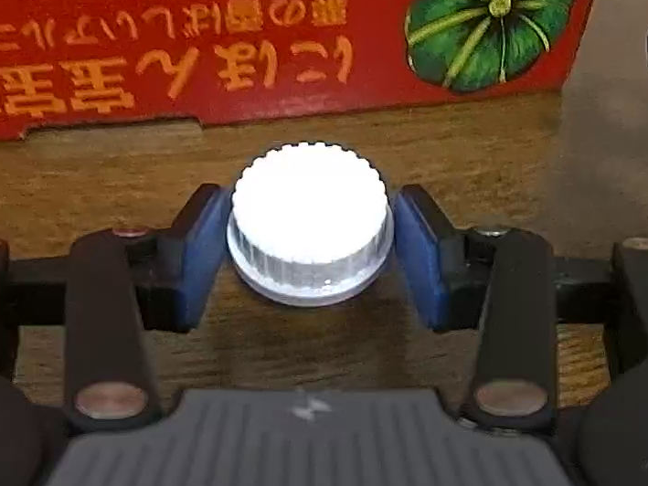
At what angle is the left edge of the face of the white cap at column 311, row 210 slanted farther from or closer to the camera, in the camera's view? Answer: 3 degrees farther from the camera
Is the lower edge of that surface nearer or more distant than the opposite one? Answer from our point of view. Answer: Nearer
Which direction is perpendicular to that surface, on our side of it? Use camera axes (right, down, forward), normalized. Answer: x=-0.03, y=-0.57, z=-0.82
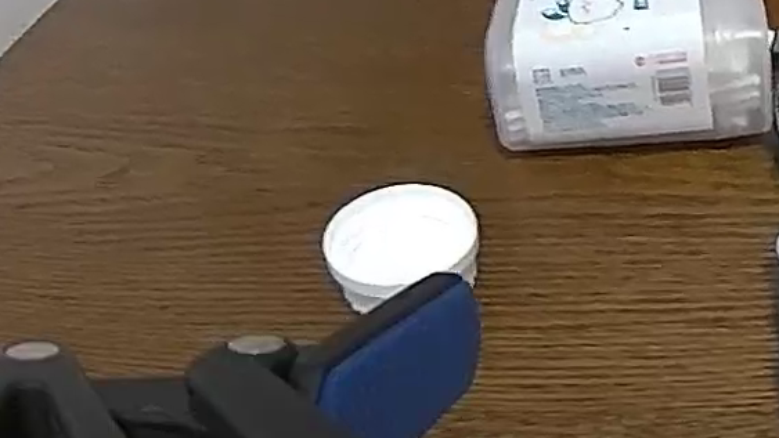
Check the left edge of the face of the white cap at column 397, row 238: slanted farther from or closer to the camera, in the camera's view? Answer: Farther from the camera
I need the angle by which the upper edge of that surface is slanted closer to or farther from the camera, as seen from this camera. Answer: 51 degrees farther from the camera
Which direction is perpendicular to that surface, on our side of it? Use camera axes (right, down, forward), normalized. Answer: x=-0.18, y=-0.77, z=-0.61
